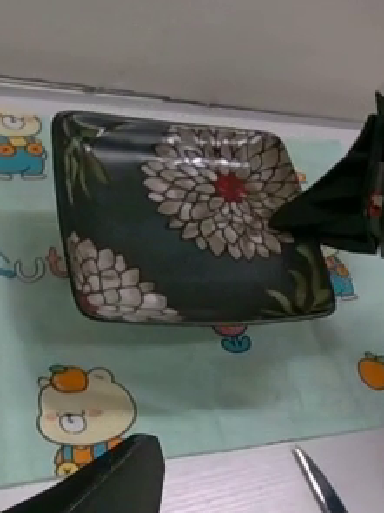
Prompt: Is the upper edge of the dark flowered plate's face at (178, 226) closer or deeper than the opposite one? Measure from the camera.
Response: Deeper.

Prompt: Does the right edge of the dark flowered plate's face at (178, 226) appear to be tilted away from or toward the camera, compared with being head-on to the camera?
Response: Away.

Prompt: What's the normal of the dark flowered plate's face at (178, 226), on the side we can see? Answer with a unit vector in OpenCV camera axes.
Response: [0.33, -0.56, -0.76]

